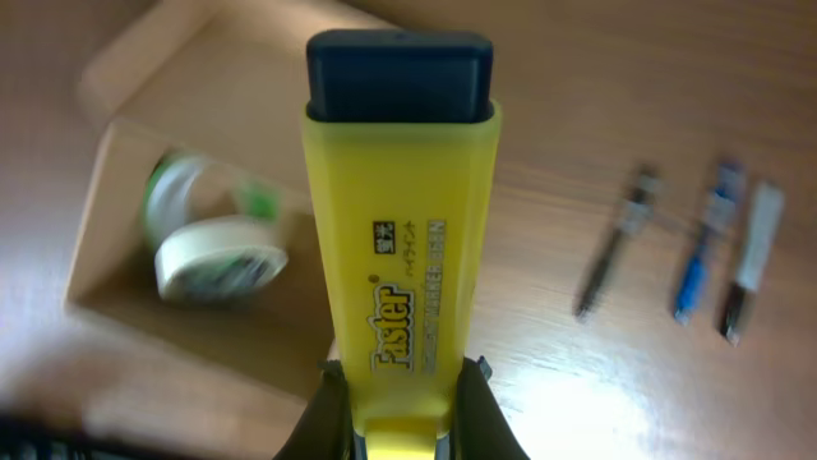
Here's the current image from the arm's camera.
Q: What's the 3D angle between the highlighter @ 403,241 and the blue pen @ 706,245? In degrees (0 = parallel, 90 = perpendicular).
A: 31 deg
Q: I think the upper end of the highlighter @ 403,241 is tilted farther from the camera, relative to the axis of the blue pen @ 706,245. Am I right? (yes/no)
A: No
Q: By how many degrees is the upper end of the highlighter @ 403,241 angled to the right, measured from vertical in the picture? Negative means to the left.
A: -1
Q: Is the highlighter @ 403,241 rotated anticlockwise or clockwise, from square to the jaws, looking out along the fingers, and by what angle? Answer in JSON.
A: {"direction": "anticlockwise", "degrees": 1}
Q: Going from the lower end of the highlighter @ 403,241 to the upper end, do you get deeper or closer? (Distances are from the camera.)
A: Closer
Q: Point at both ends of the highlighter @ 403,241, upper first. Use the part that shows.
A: 398,30 and 408,459
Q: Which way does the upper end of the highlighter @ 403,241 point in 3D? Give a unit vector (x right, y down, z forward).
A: (-0.01, -0.84, -0.54)
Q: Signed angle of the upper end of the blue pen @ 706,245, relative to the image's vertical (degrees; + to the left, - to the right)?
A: -21
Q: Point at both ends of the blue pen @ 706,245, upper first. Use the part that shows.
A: 736,164 and 677,322
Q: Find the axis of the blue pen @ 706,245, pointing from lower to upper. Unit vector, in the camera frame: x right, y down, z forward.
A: (0.28, -0.95, -0.11)
